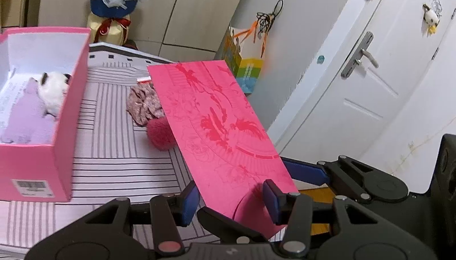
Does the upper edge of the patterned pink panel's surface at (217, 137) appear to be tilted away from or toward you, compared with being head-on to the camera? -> Away.
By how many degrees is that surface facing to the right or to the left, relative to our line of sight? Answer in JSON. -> {"direction": "right", "degrees": 24}
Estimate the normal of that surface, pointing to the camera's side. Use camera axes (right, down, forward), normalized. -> x=0.40, y=-0.50, z=-0.77
